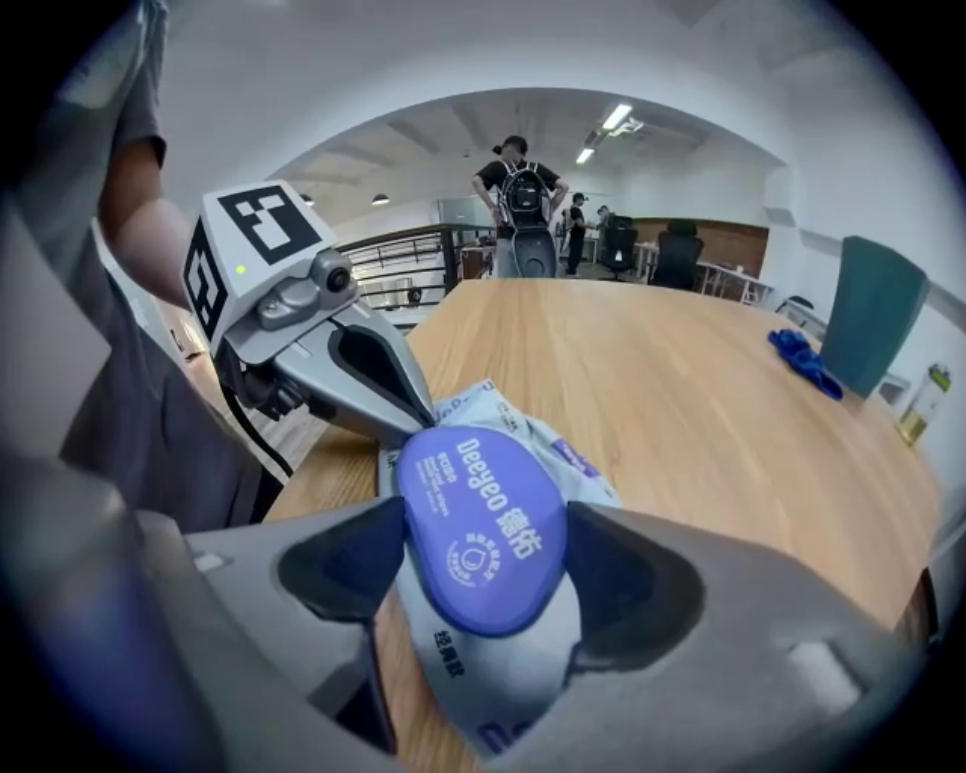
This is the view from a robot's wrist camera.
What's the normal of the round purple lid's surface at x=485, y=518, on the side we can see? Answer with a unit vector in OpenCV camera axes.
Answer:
[-0.07, -0.76, -0.65]
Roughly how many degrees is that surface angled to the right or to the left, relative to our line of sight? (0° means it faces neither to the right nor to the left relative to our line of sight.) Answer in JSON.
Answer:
{"direction": "left", "degrees": 4}
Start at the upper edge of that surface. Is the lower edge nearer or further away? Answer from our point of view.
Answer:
Nearer
